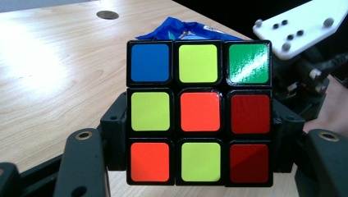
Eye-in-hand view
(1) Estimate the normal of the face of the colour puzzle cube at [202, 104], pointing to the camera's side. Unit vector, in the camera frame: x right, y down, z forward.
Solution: x=-0.07, y=-0.05, z=-1.00
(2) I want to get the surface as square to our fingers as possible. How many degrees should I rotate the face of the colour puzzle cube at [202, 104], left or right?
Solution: turn it right by 4 deg
